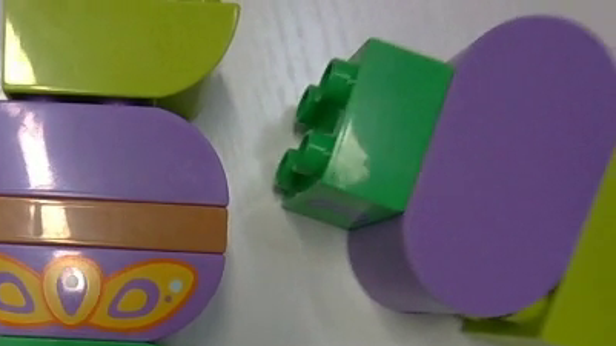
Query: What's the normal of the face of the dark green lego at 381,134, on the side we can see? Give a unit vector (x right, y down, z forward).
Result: [0.27, -0.18, -0.95]
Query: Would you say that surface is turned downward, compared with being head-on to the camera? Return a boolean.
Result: false
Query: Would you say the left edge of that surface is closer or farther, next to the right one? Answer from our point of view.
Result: closer
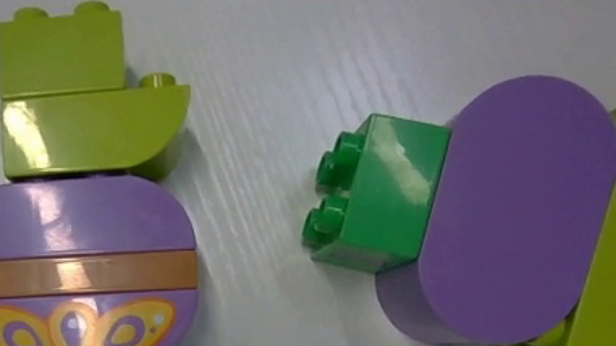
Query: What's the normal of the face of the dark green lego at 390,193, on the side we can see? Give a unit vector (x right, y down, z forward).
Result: [0.17, -0.25, -0.95]
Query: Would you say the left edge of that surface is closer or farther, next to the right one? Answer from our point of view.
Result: closer
